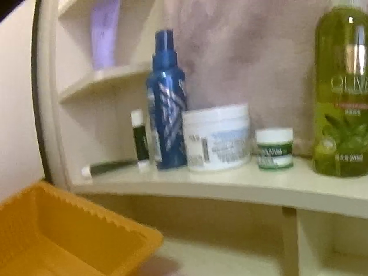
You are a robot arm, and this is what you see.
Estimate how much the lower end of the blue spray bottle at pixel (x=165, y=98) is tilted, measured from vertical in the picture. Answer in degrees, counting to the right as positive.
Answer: 2
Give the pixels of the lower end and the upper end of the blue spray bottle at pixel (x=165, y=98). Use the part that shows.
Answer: (x=170, y=169) and (x=166, y=29)
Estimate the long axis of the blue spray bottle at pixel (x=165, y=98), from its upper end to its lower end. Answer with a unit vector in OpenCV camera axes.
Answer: [0.12, 0.99, 0.01]
